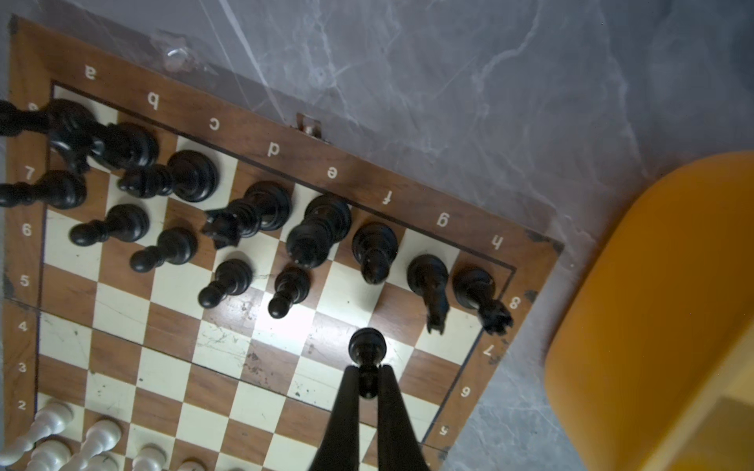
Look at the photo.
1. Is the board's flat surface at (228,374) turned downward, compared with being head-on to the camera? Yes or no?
Yes
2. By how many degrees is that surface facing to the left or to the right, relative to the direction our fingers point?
Left by 2°
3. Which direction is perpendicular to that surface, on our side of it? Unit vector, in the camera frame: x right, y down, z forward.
(0.00, 0.28, -0.96)
